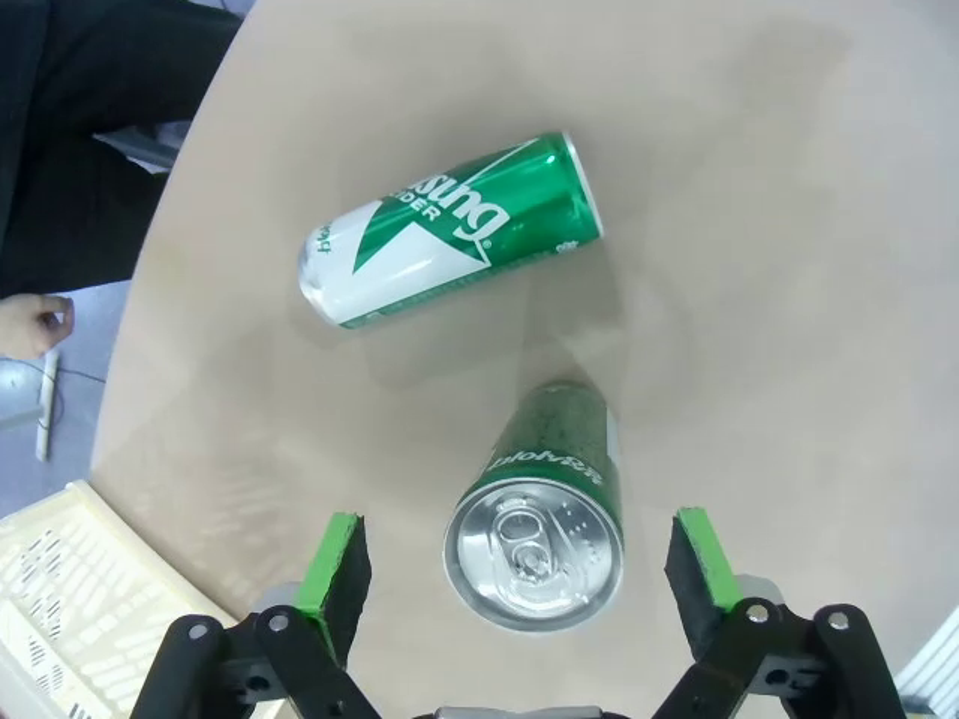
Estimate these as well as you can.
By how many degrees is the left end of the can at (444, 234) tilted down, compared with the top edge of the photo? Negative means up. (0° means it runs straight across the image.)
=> 22
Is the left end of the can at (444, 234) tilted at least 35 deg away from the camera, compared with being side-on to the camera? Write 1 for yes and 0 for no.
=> 0
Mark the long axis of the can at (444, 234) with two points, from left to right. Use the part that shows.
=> (304, 295) and (586, 181)
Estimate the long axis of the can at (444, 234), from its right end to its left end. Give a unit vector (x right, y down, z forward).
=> [-0.91, 0.30, 0.27]
